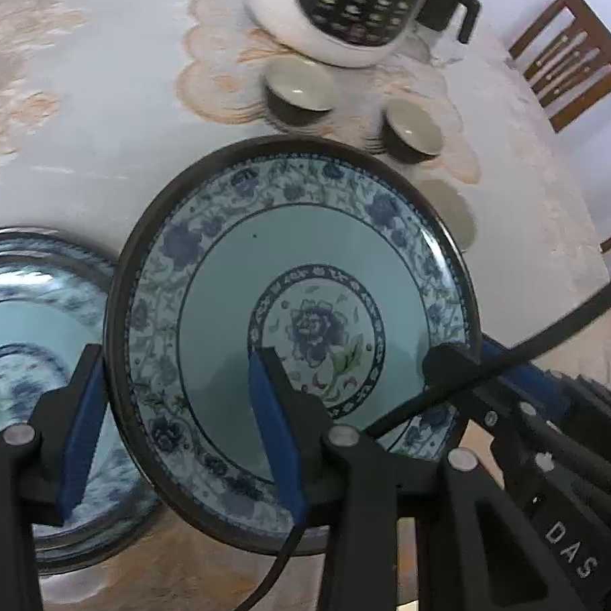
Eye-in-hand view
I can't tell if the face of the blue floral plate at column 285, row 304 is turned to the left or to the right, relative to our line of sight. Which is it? To the right
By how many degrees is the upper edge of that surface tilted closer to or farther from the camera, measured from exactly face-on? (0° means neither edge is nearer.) 6 degrees farther from the camera
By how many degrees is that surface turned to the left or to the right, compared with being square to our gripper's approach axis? 9 degrees to the right
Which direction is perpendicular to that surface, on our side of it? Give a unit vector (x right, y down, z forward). (0.45, -0.09, -0.89)
